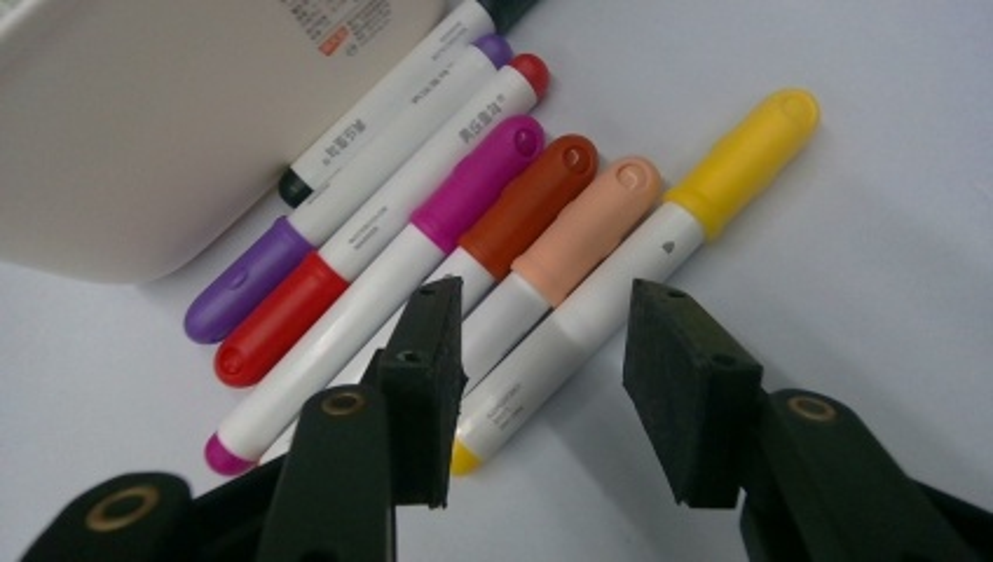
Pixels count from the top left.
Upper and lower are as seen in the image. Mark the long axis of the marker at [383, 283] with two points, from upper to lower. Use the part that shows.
[535, 120] and [213, 468]
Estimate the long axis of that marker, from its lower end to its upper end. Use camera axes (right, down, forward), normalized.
(0.68, -0.74, 0.04)
